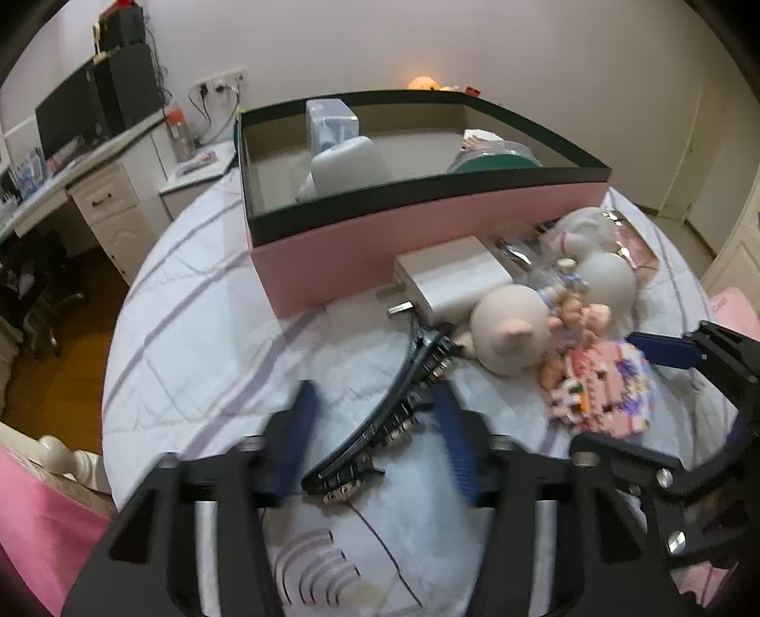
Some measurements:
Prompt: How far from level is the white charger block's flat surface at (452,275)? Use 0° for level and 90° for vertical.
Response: 3 degrees

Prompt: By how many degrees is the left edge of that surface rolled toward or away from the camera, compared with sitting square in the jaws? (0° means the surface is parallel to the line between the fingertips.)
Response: 1 degree away

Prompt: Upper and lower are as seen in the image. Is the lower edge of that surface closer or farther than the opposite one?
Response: closer

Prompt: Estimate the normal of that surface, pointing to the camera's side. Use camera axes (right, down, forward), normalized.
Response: [0.01, -0.60, -0.80]

